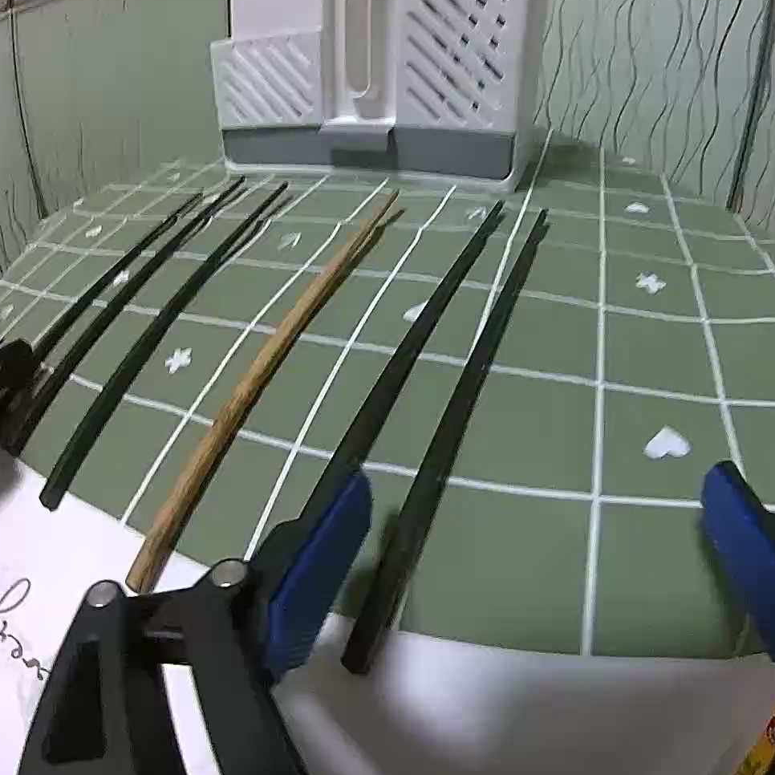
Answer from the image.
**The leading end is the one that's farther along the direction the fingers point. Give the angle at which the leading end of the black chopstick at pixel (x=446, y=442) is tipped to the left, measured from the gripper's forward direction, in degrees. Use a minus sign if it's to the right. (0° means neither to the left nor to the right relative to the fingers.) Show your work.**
Ends: upper (x=546, y=210); lower (x=355, y=673)
Axis, lower to upper (right, down, forward): [0.40, -0.68, 0.61]
Fingers: [0.28, -0.33, 0.90]
Result: -13

